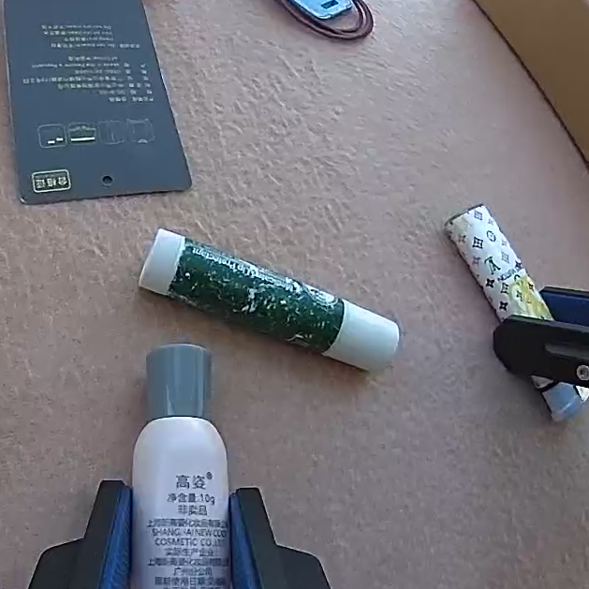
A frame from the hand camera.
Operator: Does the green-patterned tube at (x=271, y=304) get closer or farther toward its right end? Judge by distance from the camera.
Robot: farther
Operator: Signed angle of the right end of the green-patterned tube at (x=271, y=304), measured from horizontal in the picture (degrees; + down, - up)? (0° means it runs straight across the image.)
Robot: 22
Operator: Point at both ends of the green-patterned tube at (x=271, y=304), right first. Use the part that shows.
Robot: (x=395, y=355) and (x=145, y=256)
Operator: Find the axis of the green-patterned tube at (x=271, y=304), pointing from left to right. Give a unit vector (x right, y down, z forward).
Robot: (0.89, 0.36, 0.29)
